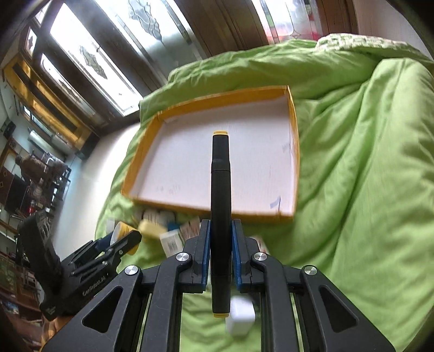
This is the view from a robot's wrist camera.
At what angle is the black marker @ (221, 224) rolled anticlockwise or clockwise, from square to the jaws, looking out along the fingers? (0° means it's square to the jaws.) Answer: 0 degrees
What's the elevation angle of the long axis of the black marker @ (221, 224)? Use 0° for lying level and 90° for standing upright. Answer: 12 degrees
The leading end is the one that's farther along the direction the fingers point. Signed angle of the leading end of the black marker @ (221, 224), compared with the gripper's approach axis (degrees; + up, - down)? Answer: 63
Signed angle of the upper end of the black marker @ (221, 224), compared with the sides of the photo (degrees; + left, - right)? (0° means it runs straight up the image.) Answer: 0
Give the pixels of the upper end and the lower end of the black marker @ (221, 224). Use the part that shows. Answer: (220, 131) and (221, 316)
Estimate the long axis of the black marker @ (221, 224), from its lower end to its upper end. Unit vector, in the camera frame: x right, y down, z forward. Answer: x=0.00, y=-0.97, z=0.26
